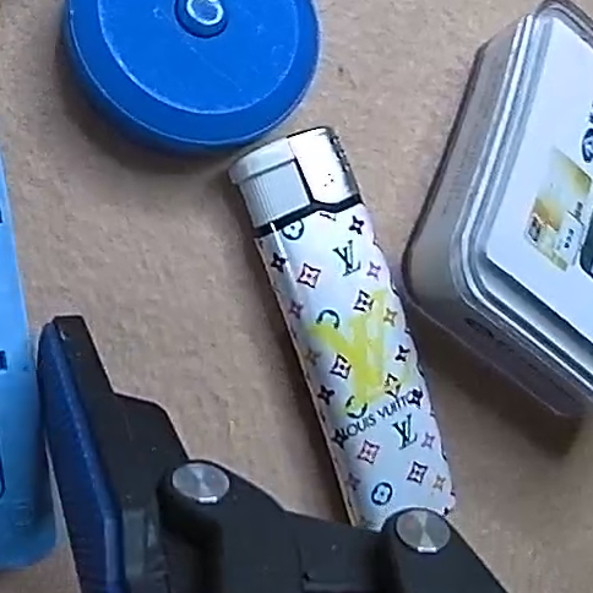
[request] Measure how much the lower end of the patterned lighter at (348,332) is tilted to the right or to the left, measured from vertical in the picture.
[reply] 18 deg right
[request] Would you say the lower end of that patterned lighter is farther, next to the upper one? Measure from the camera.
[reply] yes
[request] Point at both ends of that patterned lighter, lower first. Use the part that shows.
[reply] (404,531) and (274,136)
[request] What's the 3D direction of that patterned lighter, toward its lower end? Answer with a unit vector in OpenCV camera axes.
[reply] [0.36, 0.93, 0.09]
